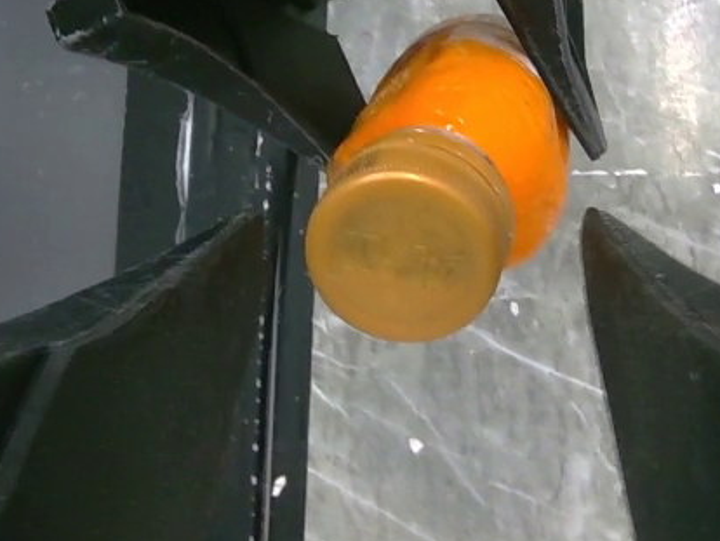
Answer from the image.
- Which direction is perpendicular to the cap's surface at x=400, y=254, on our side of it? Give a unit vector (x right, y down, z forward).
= x=-0.24, y=0.52, z=-0.82
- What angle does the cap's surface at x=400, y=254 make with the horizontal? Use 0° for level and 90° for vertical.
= 28 deg
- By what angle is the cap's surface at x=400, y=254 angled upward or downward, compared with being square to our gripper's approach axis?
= 29 deg upward
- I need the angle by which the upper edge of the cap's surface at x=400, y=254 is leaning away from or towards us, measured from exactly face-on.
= 31 deg towards us
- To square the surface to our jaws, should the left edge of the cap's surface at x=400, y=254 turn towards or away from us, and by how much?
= turn it 7 deg towards us
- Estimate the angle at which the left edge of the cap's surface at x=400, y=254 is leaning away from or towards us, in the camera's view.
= 13 deg away from us
